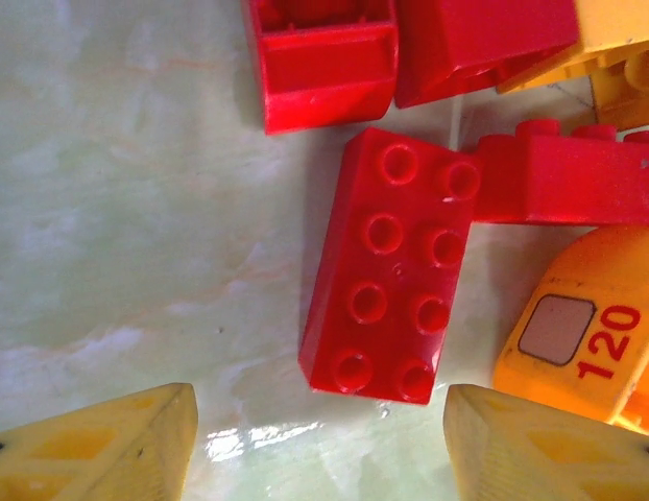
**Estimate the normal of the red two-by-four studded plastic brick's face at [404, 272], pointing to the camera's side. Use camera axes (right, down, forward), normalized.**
x=0.17, y=0.05, z=-0.98

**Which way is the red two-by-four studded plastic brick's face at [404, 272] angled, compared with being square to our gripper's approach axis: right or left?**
Right.

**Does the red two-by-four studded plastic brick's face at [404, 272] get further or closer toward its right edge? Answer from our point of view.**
Further.

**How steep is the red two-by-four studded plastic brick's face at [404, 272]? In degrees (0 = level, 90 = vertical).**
3°.

